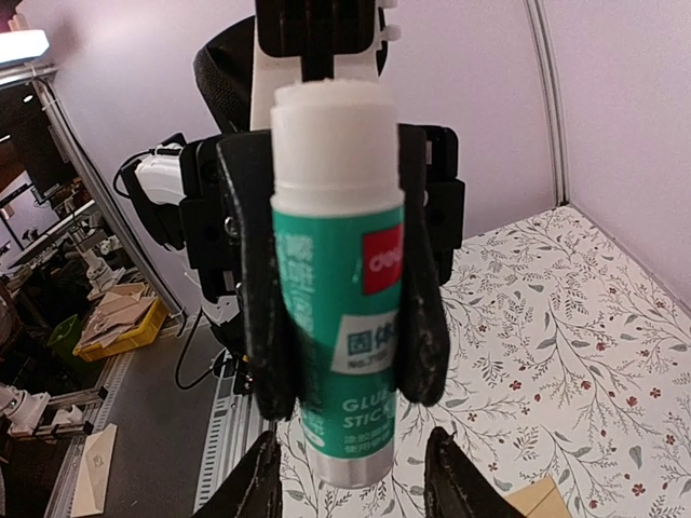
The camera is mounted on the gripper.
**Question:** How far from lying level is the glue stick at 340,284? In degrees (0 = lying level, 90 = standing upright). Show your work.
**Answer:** Ends: upper 330,80; lower 352,488
Axis, lower to upper (right, down, forward): x=-0.05, y=-0.94, z=-0.34
Up: x=-0.33, y=-0.79, z=-0.52
Result: 69 degrees

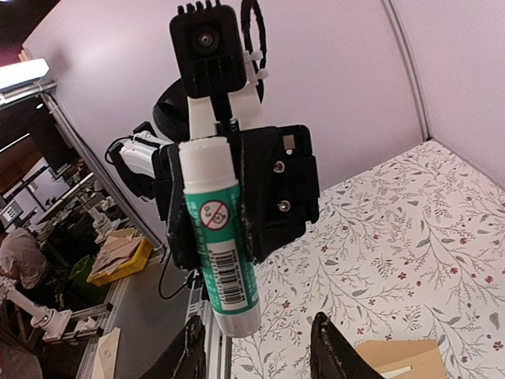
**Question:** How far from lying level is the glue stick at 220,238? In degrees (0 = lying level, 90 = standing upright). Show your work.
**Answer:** Ends: upper 202,138; lower 243,337
Axis, lower to upper (right, down, forward): x=-0.16, y=-0.97, z=-0.19
Up: x=-0.46, y=-0.77, z=-0.45
Result: 64 degrees

